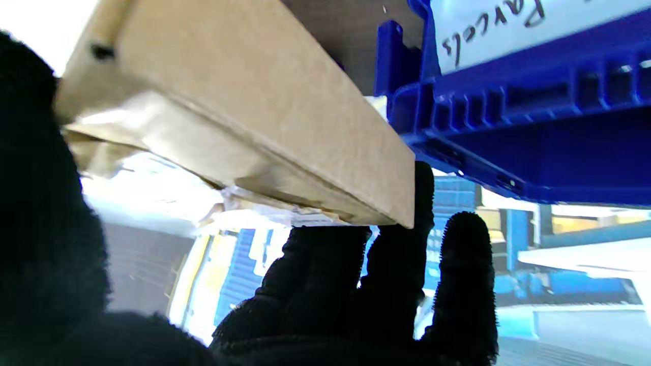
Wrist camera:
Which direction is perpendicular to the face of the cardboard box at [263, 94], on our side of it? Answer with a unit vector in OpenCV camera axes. x=0.75, y=-0.05, z=-0.66
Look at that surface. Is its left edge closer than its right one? Yes.
